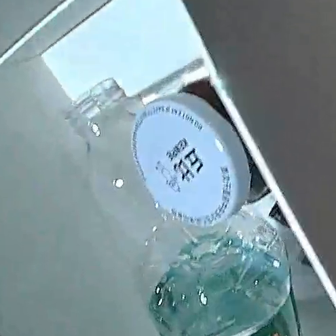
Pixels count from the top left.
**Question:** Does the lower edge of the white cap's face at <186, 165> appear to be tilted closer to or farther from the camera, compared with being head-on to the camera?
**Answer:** farther from the camera

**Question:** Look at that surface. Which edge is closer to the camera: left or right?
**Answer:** the right edge

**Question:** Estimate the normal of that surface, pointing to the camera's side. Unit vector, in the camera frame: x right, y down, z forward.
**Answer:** x=-0.69, y=0.38, z=-0.62

